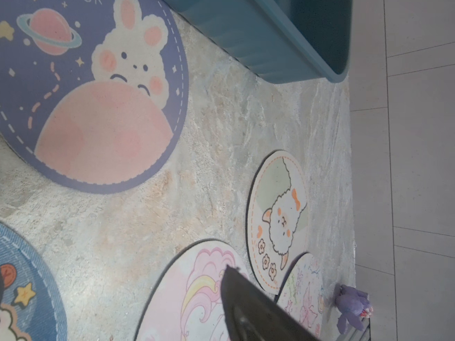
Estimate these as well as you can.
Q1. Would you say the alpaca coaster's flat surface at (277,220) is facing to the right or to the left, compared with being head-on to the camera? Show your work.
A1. Normal (right, down, forward): (0.84, 0.07, -0.54)
Result: to the right

